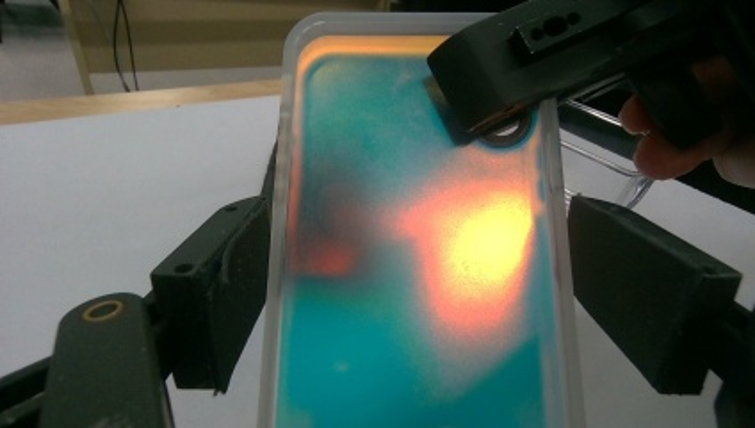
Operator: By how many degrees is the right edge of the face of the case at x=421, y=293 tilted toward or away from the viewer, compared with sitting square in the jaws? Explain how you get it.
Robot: Normal (right, down, forward): (-0.03, -0.35, -0.94)
Line between the fingertips: (1.00, 0.01, 0.00)
Result: 2° toward
